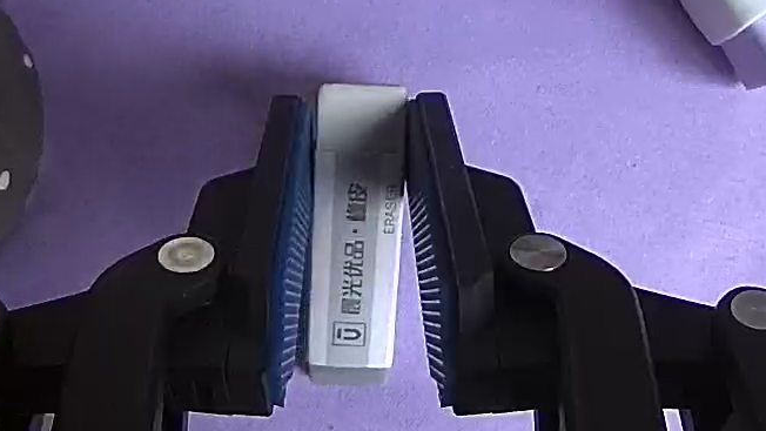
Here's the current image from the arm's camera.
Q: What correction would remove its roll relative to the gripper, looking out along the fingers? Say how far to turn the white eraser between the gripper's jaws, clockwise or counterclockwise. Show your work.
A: Ends: upper [361, 85]; lower [352, 384]
Axis, lower to upper (right, down, forward): x=0.02, y=-1.00, z=-0.06
Fingers: x=-0.04, y=-0.61, z=0.79
Result: turn it counterclockwise by 2°
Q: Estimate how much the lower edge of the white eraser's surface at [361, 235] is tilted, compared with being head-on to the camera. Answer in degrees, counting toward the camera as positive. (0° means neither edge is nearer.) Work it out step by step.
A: Normal (right, down, forward): x=0.06, y=0.06, z=-1.00
Result: -5
